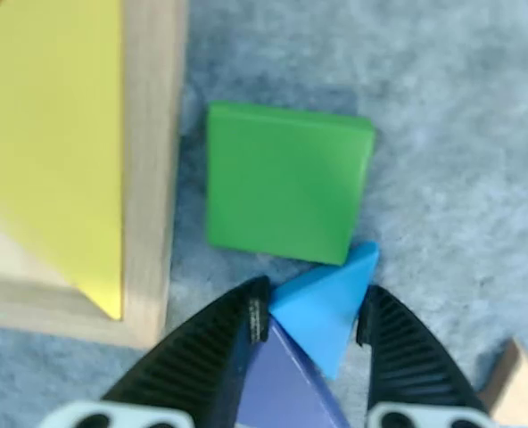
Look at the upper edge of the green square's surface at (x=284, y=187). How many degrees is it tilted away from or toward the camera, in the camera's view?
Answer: 25° toward.
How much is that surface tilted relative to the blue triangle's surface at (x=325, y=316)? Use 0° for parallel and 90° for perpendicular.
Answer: 2°.
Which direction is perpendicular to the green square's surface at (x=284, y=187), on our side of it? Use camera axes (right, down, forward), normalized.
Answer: x=-0.12, y=0.49, z=-0.87
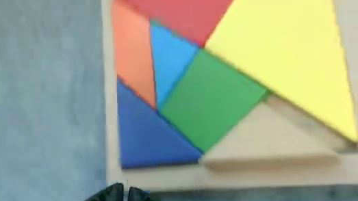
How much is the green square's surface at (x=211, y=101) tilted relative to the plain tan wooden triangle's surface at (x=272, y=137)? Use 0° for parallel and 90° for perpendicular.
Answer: 2°.
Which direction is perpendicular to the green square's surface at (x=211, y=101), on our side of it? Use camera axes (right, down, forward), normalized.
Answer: x=-0.51, y=-0.19, z=-0.84
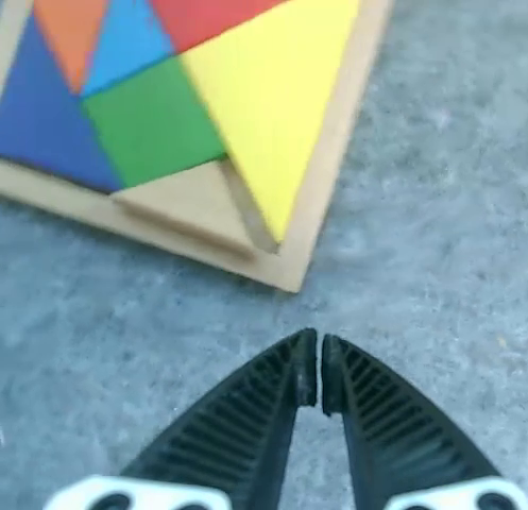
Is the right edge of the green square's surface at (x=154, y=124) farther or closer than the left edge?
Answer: Closer.
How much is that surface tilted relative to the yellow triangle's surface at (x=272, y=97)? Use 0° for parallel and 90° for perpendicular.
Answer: 1°.
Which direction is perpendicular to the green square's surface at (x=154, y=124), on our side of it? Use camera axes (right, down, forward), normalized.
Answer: x=-0.17, y=-0.01, z=-0.99
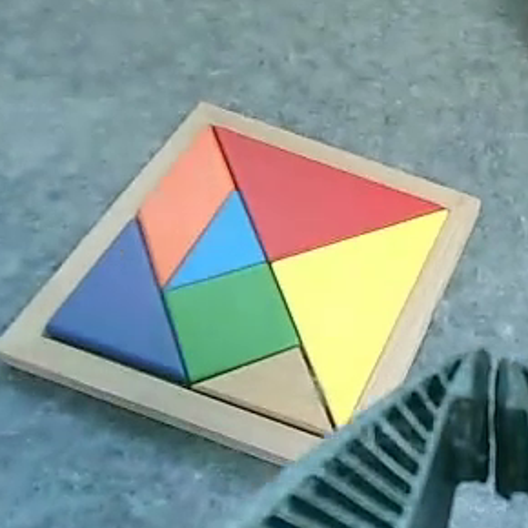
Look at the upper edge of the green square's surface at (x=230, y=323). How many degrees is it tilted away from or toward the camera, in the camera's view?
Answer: 29° away.
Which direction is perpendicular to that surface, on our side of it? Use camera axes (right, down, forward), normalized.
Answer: x=-0.08, y=-0.54, z=-0.84
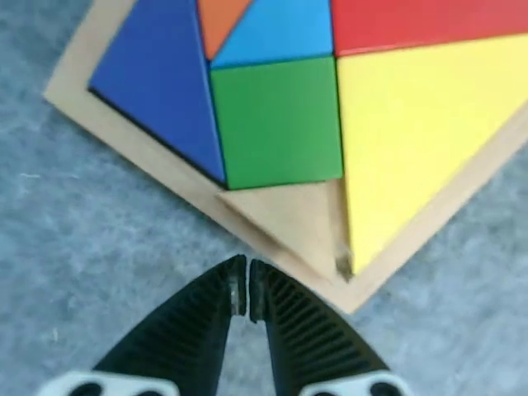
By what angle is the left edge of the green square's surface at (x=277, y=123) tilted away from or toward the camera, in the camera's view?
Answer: 0°.
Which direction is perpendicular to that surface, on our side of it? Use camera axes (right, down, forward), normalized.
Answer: x=-0.04, y=0.32, z=-0.95
